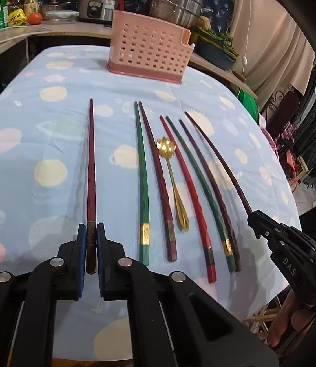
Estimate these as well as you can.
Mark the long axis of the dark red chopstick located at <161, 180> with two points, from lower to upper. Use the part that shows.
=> <172, 261> and <139, 101>
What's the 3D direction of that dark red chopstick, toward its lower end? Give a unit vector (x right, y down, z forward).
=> (0.17, 0.86, -0.48)
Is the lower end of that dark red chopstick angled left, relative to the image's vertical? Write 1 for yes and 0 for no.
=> 0
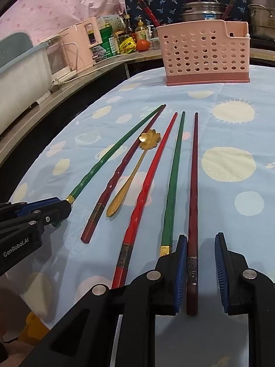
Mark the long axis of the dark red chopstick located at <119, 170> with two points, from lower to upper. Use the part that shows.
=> <84, 242> and <165, 104>
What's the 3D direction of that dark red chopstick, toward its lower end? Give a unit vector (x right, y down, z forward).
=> (-0.38, 0.76, -0.53)
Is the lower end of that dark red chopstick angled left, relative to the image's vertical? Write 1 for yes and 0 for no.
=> 1
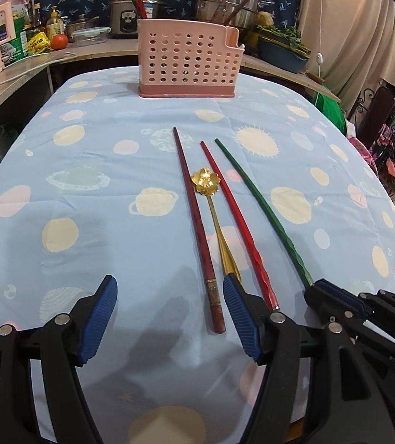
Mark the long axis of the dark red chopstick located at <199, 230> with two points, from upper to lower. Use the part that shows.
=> <173, 127> and <219, 333>
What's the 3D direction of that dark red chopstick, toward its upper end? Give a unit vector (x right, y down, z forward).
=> (-0.19, -0.83, 0.52)
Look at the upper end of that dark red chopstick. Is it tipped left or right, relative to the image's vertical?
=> left
